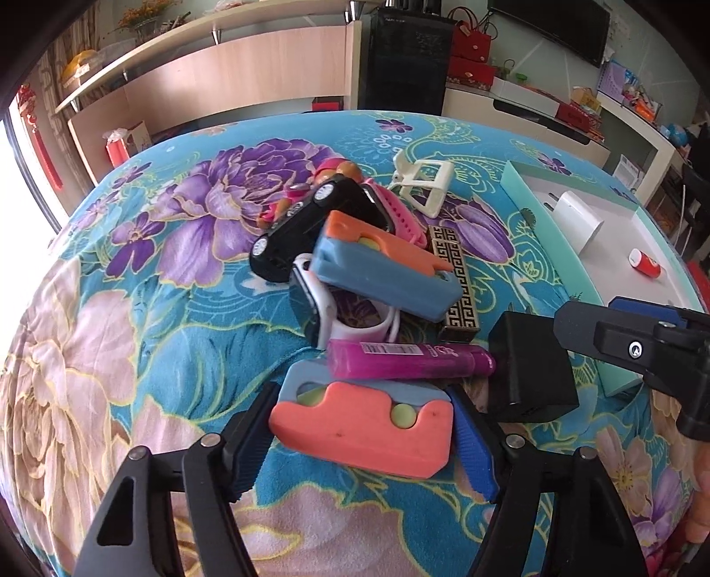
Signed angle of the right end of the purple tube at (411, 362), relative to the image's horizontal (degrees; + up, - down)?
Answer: 0
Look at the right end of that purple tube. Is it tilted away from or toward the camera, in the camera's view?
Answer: away from the camera
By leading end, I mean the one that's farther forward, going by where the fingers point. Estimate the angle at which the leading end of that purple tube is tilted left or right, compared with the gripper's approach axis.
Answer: right by 74 degrees
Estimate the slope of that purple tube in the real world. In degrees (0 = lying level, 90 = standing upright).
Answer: 15 degrees
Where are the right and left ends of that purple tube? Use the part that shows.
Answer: (495, 359) and (326, 361)
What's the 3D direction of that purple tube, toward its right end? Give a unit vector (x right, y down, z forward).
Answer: [0.95, 0.10, 0.29]
